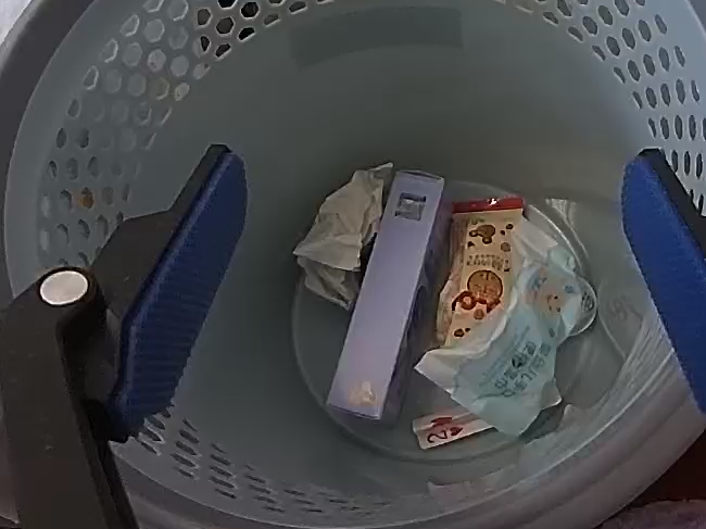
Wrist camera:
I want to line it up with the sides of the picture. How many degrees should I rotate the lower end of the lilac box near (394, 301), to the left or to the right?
Turn it 17° right.
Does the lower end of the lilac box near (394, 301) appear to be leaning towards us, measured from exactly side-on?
Yes.
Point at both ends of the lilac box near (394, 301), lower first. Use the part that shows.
(354, 428) and (433, 173)
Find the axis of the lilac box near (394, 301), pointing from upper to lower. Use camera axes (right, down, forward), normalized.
(-0.31, 0.92, -0.24)
